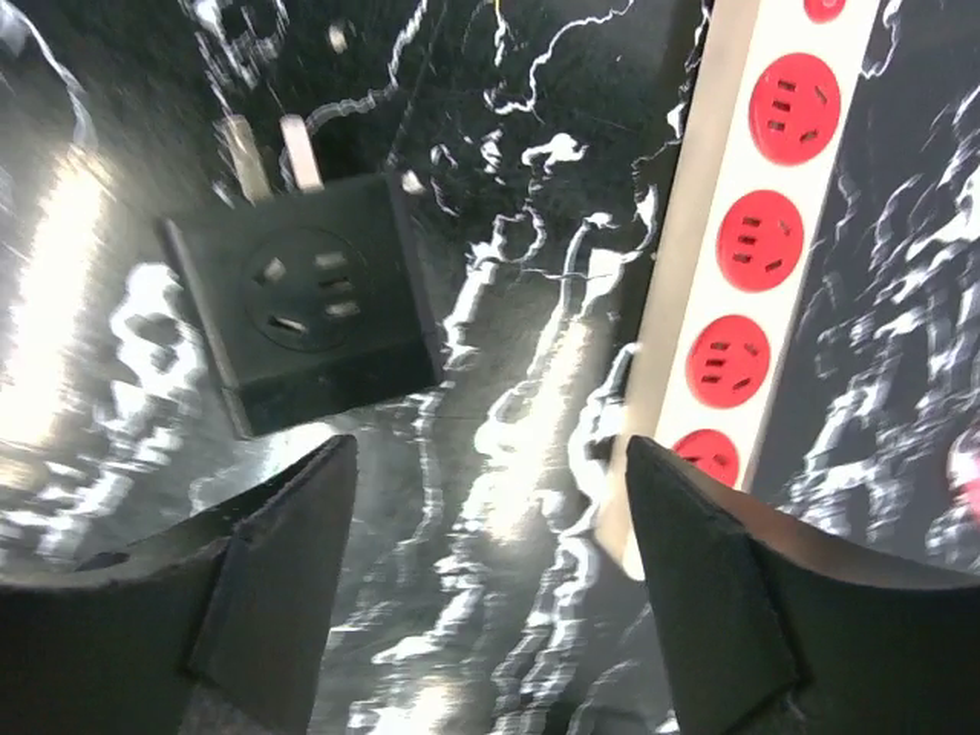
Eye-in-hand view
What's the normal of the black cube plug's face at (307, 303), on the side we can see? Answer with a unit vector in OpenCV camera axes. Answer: [0.27, 0.26, -0.93]
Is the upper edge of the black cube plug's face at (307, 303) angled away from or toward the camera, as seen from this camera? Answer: Toward.
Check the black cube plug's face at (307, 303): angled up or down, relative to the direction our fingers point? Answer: Up.
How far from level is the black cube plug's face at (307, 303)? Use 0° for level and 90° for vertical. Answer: 0 deg.
